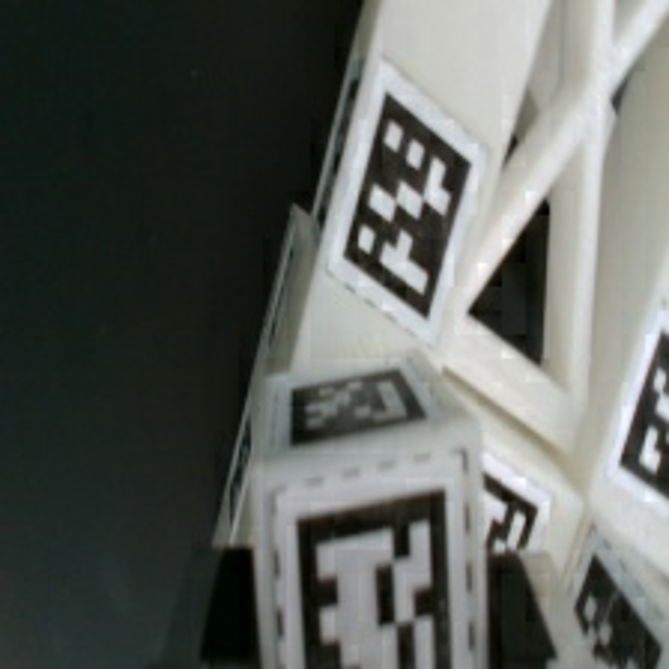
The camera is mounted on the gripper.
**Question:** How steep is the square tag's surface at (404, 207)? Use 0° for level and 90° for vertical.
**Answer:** 1°

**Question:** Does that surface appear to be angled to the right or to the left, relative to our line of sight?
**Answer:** Right

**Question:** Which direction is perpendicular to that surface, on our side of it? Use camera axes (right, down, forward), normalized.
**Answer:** x=0.11, y=0.28, z=-0.95

